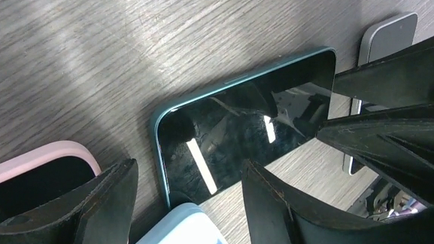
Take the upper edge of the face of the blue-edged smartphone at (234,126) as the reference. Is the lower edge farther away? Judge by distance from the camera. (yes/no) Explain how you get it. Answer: Normal (right, down, forward): x=0.60, y=0.33, z=-0.72
Result: Yes
